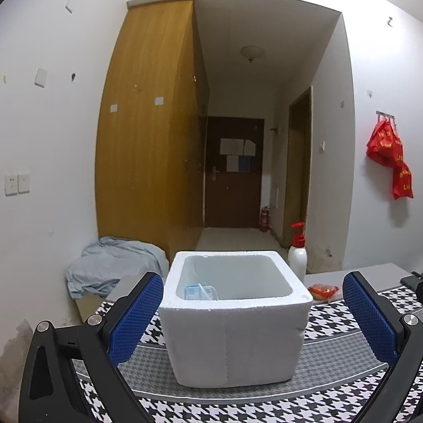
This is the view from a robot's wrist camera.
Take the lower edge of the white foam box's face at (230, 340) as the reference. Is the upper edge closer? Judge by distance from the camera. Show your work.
Normal (right, down, forward): x=0.00, y=0.18, z=-0.98
Result: yep
